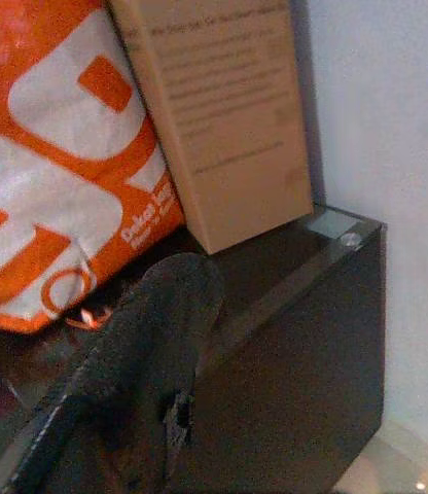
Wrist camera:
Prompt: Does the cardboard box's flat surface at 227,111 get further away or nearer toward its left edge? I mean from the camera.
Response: nearer

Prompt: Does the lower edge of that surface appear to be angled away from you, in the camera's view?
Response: yes

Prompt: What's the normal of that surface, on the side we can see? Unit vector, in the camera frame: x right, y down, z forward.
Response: [0.38, 0.43, -0.82]

